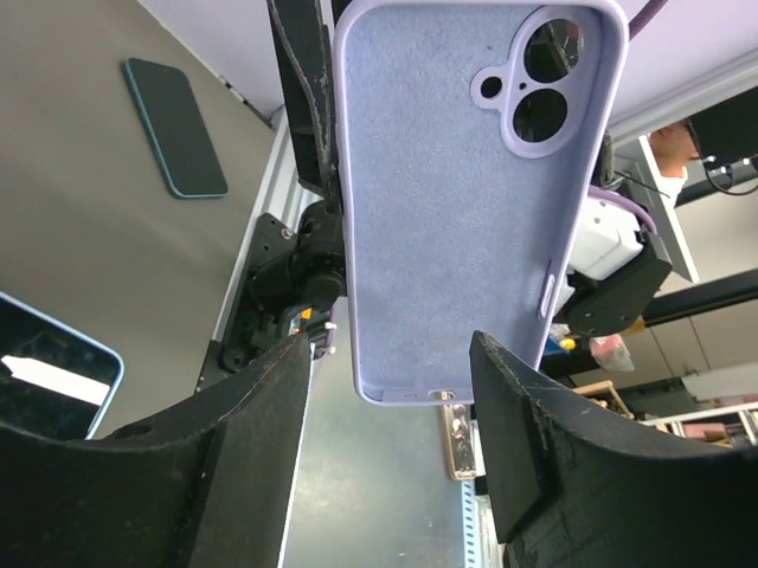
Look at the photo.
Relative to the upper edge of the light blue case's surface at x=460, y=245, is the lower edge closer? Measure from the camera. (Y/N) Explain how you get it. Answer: Normal (right, down, forward): x=-0.02, y=0.53, z=-0.85
Result: N
